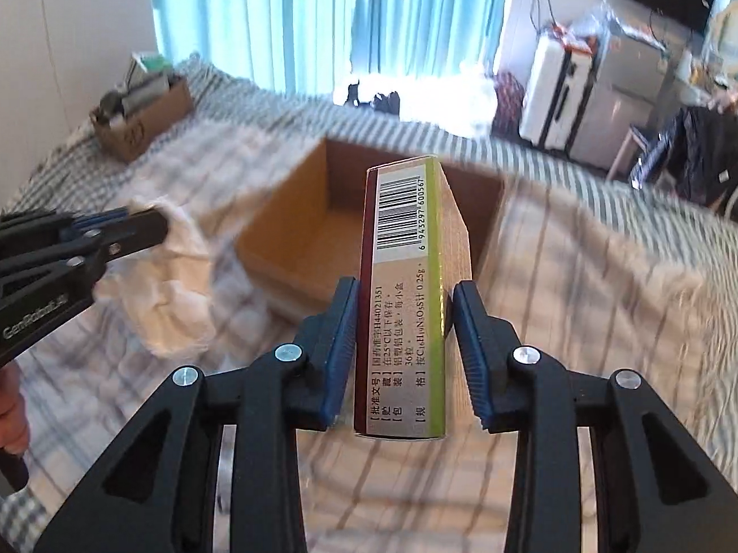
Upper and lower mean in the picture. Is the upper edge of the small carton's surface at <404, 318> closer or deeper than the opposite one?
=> Deeper
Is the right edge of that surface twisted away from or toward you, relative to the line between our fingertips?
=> Toward
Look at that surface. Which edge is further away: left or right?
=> Left
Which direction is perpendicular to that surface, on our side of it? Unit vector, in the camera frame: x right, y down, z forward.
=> [-0.37, -0.41, -0.83]
